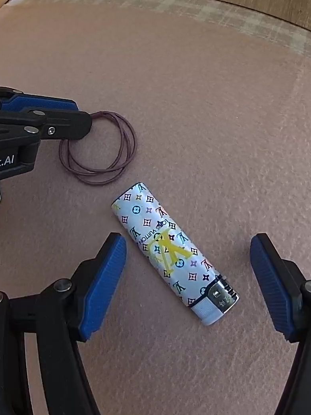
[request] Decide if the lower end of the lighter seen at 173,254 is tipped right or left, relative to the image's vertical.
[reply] right
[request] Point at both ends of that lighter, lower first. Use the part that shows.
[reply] 222,316 and 127,189
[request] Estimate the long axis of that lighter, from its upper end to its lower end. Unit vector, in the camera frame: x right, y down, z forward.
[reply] x=0.55, y=0.78, z=-0.30
